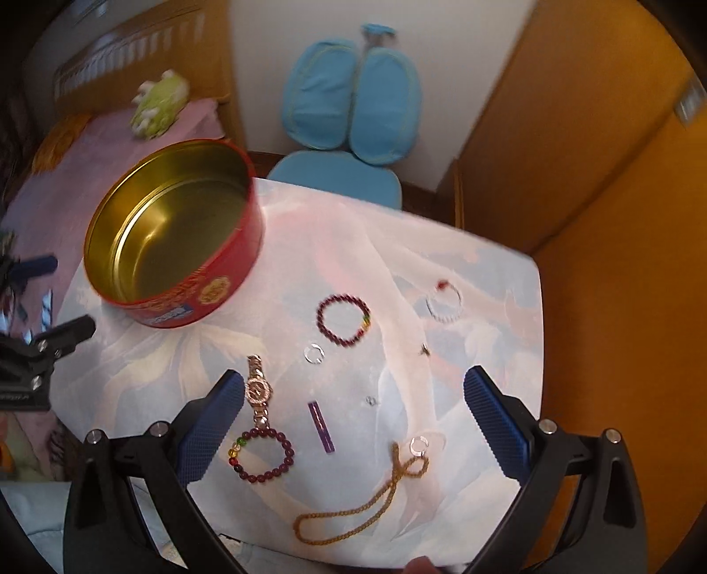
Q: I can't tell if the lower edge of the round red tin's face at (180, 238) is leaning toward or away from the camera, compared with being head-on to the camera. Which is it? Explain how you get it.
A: Normal (right, down, forward): x=0.12, y=-0.39, z=-0.91
Result: Toward
